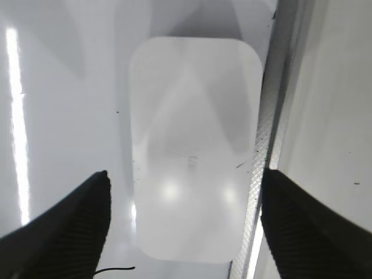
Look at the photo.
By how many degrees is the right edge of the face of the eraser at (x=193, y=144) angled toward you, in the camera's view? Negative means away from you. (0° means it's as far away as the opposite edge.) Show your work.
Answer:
Normal (right, down, forward): (-0.09, 0.41, -0.91)
Result: 4
